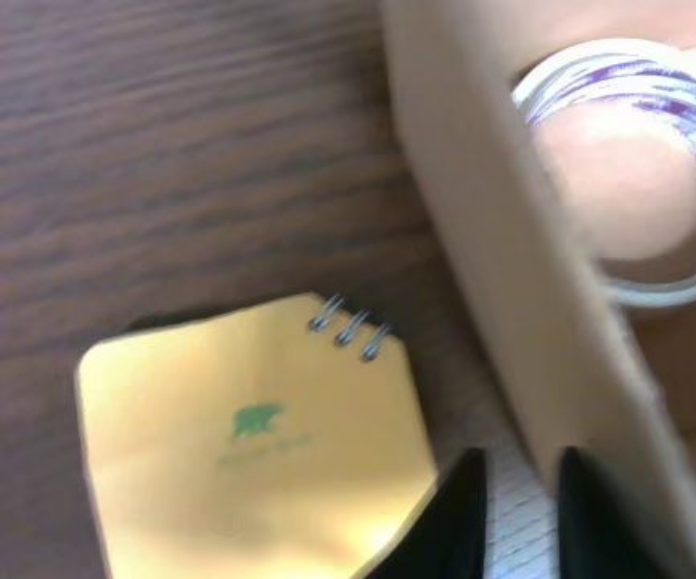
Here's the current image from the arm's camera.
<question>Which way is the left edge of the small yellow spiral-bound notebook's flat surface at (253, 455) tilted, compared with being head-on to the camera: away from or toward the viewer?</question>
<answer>away from the viewer</answer>
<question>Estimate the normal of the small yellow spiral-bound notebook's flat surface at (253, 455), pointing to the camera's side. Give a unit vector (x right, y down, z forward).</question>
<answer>[-0.13, -0.25, -0.96]</answer>
